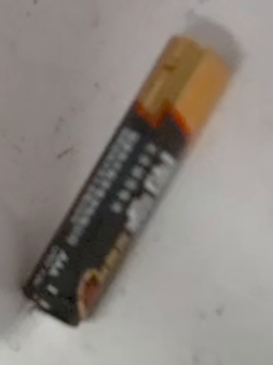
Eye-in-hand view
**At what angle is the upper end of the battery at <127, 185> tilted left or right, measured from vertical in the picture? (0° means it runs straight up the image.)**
31 degrees right

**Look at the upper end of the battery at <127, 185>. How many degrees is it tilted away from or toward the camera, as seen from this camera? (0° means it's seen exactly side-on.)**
6 degrees away

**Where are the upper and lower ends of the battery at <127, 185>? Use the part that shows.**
<209, 48> and <50, 316>

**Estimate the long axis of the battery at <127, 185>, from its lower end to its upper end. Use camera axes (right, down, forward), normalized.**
x=0.52, y=-0.84, z=0.11

